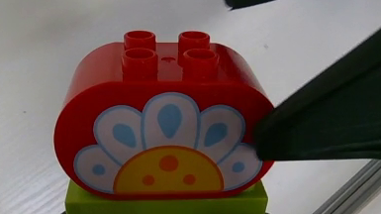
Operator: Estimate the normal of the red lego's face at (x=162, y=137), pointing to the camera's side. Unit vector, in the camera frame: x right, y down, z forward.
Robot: x=0.11, y=0.44, z=-0.89
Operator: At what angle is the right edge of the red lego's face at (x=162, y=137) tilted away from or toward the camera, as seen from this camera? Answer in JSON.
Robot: {"direction": "away", "degrees": 3}
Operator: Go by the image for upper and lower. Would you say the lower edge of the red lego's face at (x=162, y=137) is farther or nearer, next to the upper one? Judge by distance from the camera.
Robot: farther
